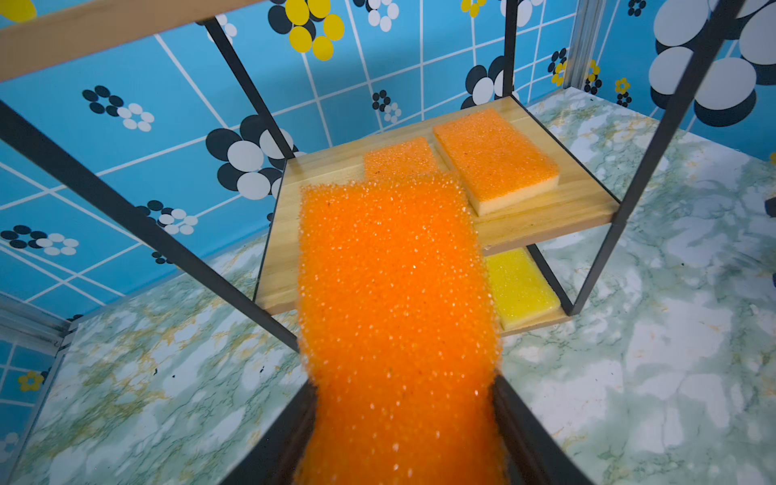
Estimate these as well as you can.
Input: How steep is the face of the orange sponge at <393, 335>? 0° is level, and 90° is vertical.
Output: 18°.
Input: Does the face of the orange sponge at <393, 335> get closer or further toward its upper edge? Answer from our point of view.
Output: Further.
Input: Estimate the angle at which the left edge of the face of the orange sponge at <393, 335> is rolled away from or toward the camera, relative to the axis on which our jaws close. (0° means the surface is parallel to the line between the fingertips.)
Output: Toward the camera by 1°.
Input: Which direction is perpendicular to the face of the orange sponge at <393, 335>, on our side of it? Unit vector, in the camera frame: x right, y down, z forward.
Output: x=-0.03, y=-0.45, z=-0.89
